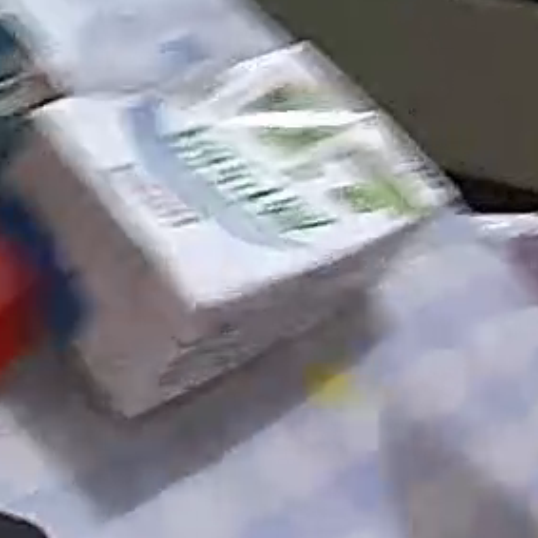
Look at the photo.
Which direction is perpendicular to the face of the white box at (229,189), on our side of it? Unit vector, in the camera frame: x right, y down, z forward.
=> (0.51, -0.60, -0.62)
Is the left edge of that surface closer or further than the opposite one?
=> closer
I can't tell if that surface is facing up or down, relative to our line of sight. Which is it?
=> up
